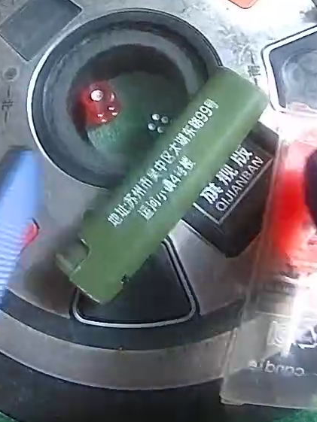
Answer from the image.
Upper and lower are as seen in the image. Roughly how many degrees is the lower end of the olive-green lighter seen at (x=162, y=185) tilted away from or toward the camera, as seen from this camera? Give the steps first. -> Ends: lower (x=72, y=284); upper (x=249, y=80)
Axis, upper to lower (right, down, forward): [-0.65, 0.76, -0.06]
Result: 7 degrees toward.
